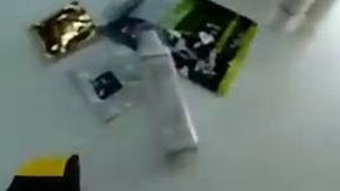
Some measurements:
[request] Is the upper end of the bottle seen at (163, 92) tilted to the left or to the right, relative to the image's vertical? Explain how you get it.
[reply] Ends: upper (147, 30); lower (182, 152)
Result: left
